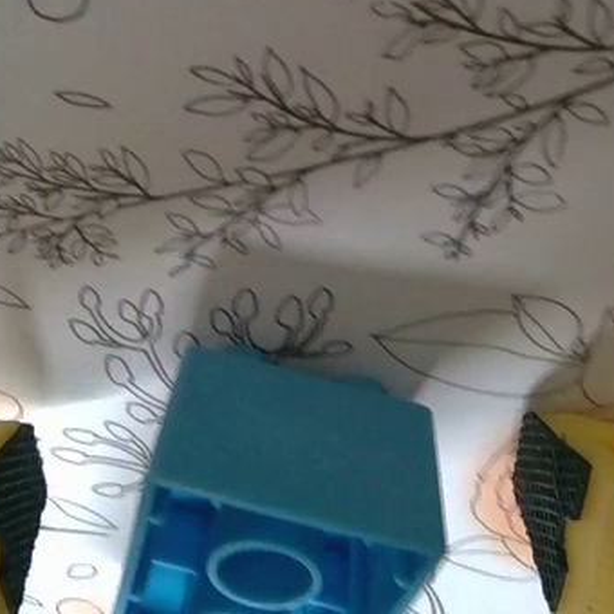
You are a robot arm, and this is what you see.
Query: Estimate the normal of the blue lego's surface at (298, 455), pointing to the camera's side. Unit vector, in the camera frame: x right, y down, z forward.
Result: [0.21, -0.75, -0.62]
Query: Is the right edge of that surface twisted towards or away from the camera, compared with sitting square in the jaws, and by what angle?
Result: Away by 11 degrees.
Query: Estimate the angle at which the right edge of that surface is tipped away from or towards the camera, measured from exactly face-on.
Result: Away by 15 degrees.
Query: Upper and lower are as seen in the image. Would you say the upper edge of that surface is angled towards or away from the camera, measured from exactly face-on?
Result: Away.
